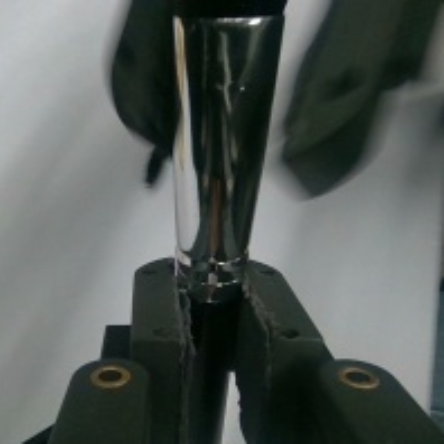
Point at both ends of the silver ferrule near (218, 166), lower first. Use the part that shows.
(207, 301) and (231, 15)
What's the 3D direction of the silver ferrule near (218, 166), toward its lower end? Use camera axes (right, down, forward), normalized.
(-0.08, 0.85, 0.53)
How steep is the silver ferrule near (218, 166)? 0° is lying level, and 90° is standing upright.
64 degrees
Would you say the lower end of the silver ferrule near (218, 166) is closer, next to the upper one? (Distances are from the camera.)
No
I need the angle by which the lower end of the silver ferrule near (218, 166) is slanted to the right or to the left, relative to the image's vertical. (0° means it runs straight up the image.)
To the left by 5 degrees
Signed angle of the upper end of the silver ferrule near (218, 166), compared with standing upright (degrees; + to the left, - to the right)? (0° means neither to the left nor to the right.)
16
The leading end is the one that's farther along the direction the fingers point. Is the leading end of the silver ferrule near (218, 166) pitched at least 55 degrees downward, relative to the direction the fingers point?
Yes
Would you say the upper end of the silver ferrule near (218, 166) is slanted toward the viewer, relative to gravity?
No
